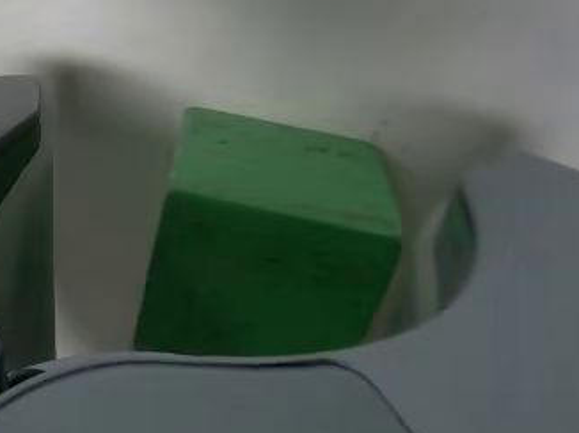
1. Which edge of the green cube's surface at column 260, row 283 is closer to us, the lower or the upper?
upper
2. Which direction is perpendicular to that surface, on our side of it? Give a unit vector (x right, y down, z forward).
x=0.11, y=0.45, z=-0.89
